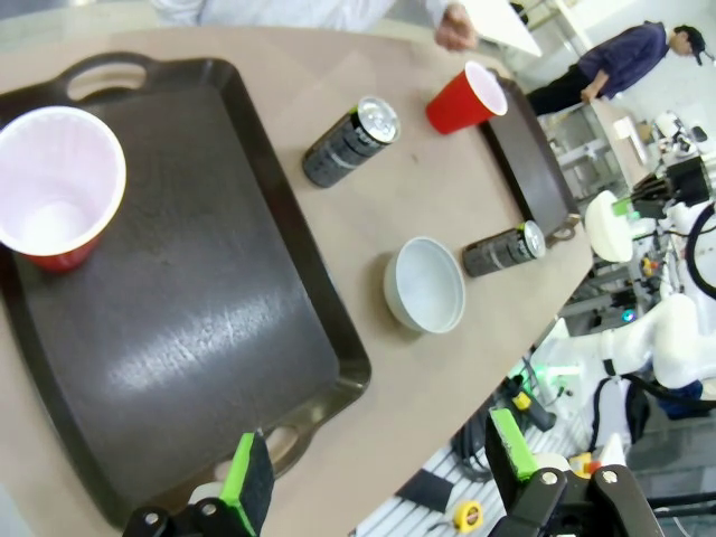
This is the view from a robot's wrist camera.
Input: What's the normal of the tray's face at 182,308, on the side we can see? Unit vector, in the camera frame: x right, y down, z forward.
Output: x=0.60, y=-0.26, z=-0.75
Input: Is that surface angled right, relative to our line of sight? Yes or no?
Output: Yes.
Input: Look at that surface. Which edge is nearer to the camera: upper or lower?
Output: Lower.
